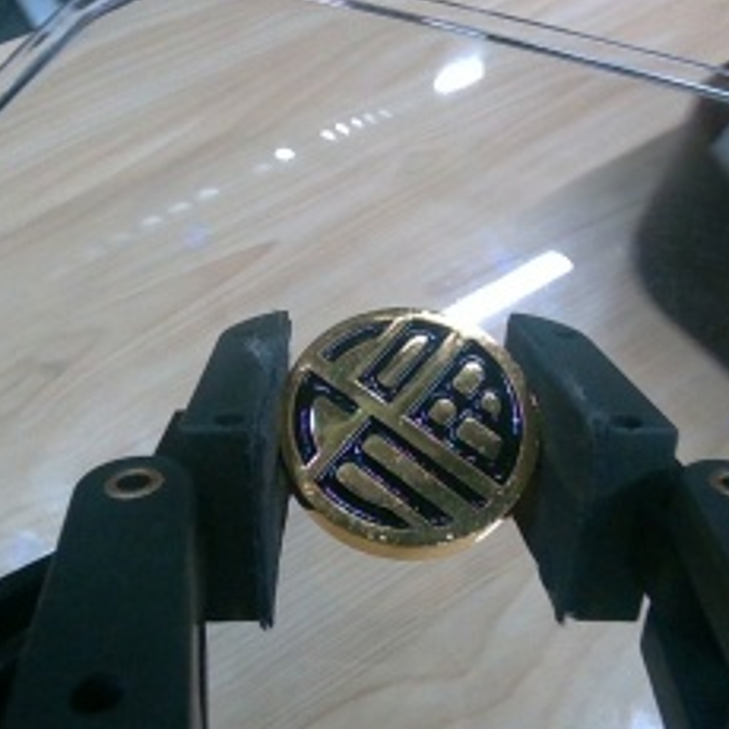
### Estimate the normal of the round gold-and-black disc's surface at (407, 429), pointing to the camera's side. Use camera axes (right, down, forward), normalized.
(-0.01, -0.38, -0.93)

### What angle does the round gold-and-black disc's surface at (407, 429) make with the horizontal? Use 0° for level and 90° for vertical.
9°

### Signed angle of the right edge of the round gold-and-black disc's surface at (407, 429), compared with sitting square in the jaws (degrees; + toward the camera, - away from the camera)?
3

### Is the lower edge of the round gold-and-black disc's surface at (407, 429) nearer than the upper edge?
yes

